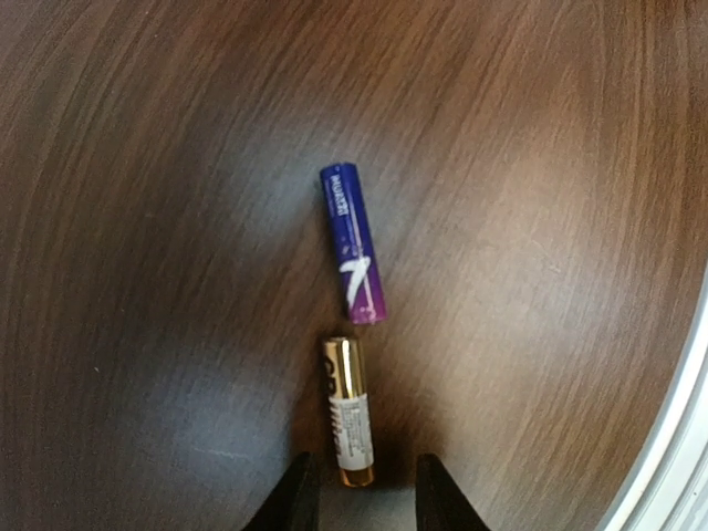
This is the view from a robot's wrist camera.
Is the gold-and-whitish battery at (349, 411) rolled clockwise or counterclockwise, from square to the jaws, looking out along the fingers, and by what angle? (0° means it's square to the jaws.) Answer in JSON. {"direction": "CCW", "degrees": 8}
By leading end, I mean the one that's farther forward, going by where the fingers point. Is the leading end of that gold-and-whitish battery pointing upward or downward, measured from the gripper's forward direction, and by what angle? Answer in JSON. {"direction": "up", "degrees": 65}
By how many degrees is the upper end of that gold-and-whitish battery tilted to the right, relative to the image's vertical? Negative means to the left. -8
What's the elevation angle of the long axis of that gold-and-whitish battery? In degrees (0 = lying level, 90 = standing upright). 1°
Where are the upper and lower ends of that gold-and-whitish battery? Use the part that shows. (339, 337) and (360, 486)
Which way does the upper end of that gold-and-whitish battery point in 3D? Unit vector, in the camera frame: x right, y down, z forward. [-0.12, -0.99, 0.05]
